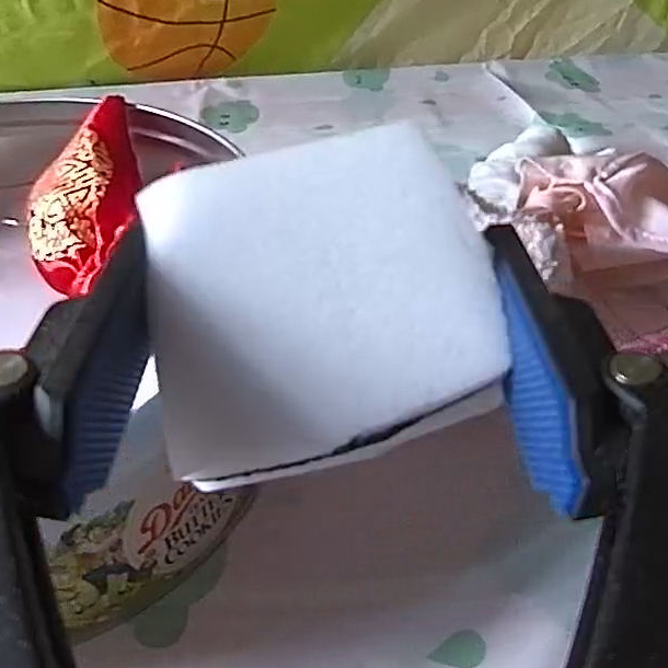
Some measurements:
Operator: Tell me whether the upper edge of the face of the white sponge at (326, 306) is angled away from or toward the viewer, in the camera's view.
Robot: Away.
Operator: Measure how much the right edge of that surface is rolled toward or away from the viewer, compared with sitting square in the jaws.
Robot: Toward by 1 degree.
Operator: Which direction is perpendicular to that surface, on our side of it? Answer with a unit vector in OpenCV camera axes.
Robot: x=0.01, y=-0.33, z=-0.95
